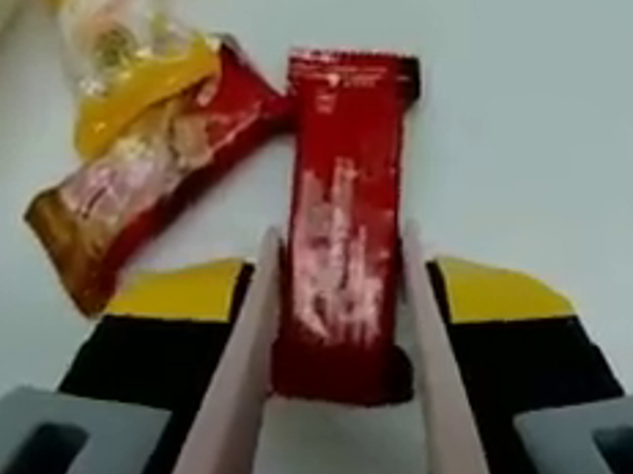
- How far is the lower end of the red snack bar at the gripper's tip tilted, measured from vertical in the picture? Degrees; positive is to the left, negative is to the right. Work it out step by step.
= Ends: lower (x=328, y=402); upper (x=351, y=53)
Result: 4
